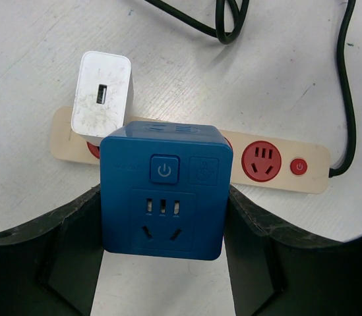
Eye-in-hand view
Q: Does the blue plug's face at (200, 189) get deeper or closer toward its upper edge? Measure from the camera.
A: closer
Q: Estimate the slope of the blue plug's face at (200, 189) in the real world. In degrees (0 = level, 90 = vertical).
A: 20°
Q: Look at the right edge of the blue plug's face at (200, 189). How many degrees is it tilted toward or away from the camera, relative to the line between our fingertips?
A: toward the camera by 3°
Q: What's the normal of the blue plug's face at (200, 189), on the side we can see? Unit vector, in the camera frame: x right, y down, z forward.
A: x=-0.04, y=0.26, z=-0.97
